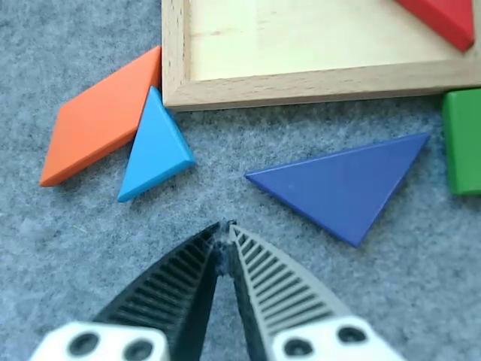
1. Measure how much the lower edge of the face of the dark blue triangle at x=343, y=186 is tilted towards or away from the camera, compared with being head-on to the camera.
3° towards the camera
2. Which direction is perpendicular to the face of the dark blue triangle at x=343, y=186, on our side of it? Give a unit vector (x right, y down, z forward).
(-0.17, -0.07, -0.98)
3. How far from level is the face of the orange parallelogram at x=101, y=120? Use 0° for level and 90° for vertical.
1°
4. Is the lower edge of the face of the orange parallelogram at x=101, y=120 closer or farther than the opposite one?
closer
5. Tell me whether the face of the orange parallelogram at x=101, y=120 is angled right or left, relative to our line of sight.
left
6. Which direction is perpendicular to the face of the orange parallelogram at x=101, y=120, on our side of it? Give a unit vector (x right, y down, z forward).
(-0.18, -0.07, -0.98)
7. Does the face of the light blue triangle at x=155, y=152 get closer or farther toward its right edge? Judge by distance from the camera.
closer
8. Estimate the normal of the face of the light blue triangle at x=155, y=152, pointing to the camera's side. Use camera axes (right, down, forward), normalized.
(-0.17, -0.06, -0.98)
